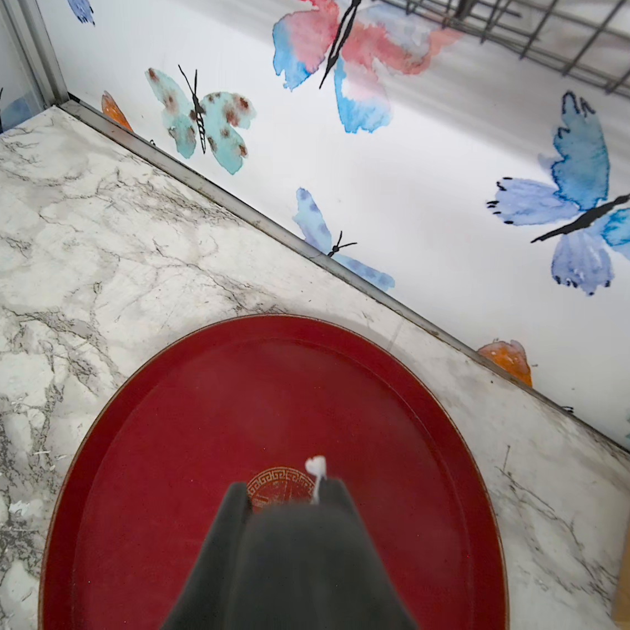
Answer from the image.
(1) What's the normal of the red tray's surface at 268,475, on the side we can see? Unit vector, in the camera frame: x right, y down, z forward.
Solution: (0.19, -0.51, -0.84)
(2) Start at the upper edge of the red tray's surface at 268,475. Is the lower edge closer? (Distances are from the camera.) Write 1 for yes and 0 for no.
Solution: 1
